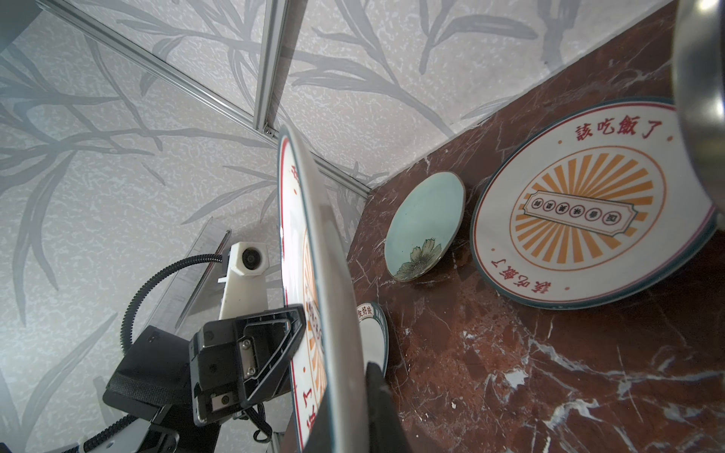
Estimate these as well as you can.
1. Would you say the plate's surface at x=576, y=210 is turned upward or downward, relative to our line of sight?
up
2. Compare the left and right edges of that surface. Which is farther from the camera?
left
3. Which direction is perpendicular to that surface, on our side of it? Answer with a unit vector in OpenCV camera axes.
[-0.84, -0.43, -0.34]
